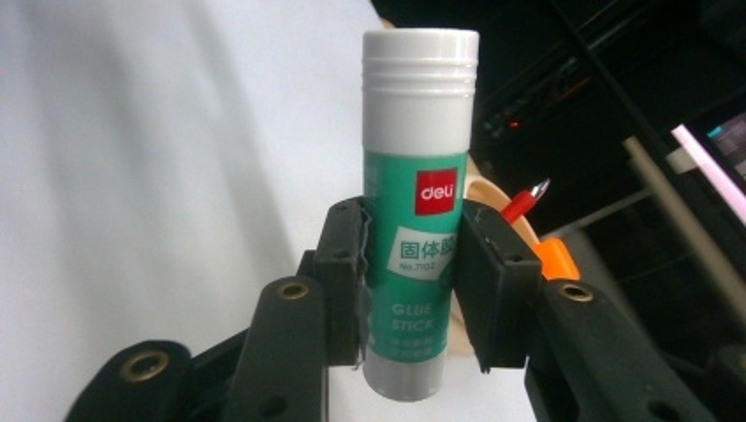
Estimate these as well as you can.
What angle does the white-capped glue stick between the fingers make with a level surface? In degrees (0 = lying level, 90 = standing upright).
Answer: 41 degrees
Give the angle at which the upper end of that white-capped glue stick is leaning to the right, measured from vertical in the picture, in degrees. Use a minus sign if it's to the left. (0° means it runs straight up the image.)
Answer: 3
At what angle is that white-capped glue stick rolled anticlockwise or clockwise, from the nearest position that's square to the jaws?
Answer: 0 degrees
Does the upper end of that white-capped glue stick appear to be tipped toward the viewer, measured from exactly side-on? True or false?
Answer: true
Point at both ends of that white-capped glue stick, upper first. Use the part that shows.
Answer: (422, 30) and (405, 400)
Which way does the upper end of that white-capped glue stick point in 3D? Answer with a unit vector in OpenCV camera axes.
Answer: (0.01, -0.94, -0.34)
